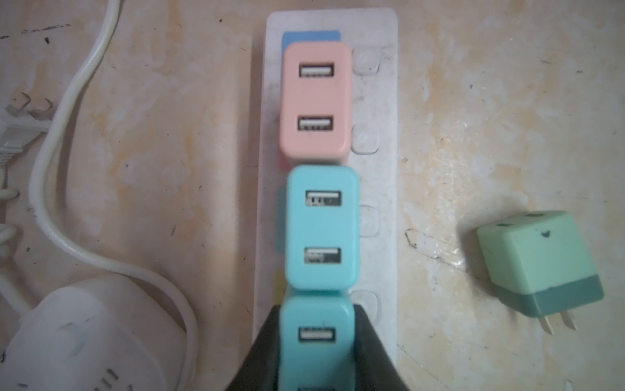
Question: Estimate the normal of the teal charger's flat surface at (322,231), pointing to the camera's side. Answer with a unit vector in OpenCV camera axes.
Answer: [0.00, -0.06, -1.00]

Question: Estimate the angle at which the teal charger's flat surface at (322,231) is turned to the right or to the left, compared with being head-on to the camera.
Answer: 2° right

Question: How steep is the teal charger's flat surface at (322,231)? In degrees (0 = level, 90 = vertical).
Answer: 5°

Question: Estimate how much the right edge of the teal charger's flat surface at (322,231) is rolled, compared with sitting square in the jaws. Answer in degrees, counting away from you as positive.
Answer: 0

